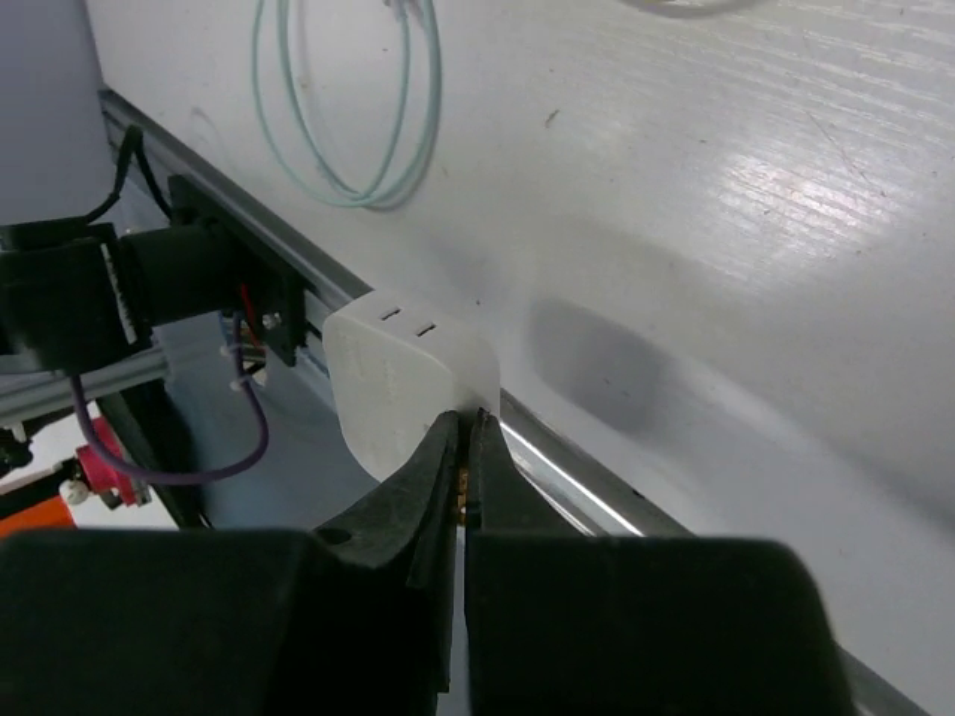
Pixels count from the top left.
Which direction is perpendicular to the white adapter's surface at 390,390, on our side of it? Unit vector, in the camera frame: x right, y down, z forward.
[-0.62, 0.41, -0.67]
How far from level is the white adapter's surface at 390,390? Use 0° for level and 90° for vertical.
10 degrees
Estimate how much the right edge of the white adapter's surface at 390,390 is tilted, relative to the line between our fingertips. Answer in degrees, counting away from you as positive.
-37
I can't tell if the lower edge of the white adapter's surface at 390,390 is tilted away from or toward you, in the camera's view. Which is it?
Away
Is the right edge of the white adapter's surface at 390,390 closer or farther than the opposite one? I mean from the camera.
Closer
